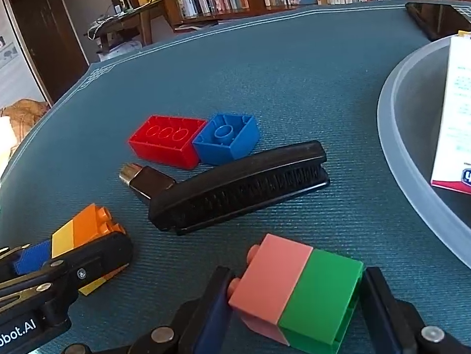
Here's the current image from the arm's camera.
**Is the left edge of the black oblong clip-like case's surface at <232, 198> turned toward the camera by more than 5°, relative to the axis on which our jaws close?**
yes

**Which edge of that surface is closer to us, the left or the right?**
left

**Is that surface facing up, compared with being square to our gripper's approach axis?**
no

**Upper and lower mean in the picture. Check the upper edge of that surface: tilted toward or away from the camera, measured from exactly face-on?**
toward

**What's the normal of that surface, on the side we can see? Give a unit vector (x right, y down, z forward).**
(0.13, 0.63, -0.77)

